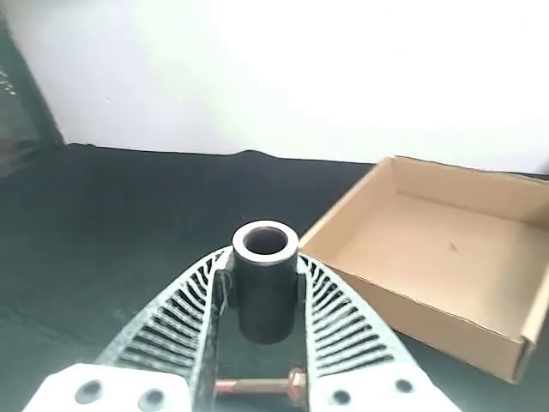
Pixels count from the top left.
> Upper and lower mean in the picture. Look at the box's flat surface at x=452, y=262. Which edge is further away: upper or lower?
The upper edge.
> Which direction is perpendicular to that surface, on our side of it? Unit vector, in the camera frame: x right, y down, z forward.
[-0.20, -0.79, -0.58]
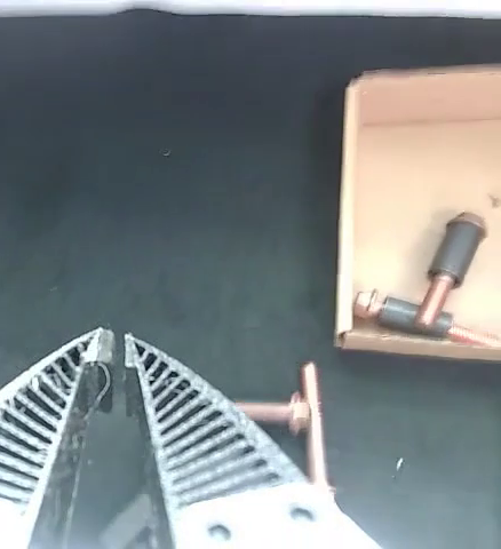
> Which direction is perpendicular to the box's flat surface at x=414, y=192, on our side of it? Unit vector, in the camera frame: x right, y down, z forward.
[-0.12, -0.30, -0.95]
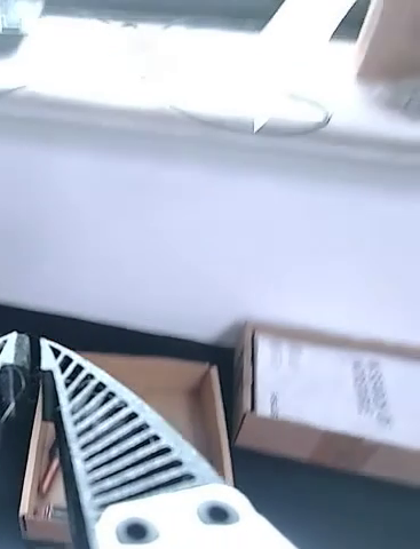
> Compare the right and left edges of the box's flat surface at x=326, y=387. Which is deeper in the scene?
The right edge.
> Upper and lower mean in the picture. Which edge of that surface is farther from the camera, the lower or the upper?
The upper edge.
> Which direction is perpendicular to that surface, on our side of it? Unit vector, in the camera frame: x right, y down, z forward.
[0.15, -0.77, -0.62]
